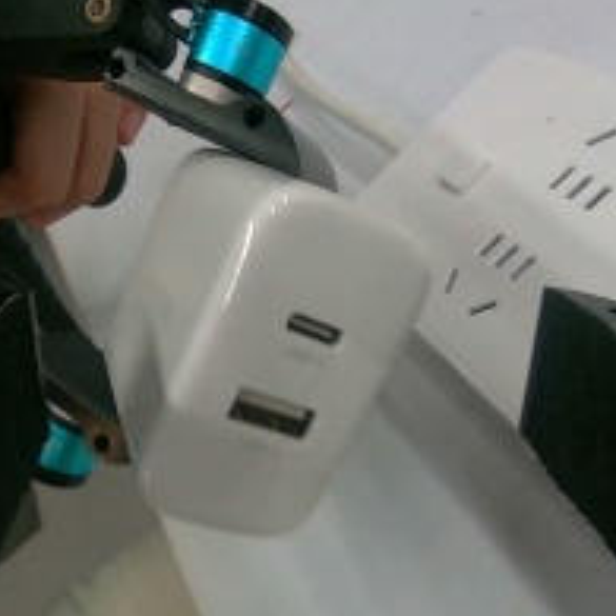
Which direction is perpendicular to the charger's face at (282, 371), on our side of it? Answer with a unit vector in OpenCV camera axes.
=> [0.22, 0.27, -0.94]
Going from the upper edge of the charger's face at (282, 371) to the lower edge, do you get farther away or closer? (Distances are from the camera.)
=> farther away
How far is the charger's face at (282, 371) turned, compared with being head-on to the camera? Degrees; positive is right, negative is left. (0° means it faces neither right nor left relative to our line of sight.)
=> 11
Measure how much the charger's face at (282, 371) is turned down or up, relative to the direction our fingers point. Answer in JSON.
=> {"direction": "down", "degrees": 3}
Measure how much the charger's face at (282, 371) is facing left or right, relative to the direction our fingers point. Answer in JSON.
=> {"direction": "right", "degrees": 6}
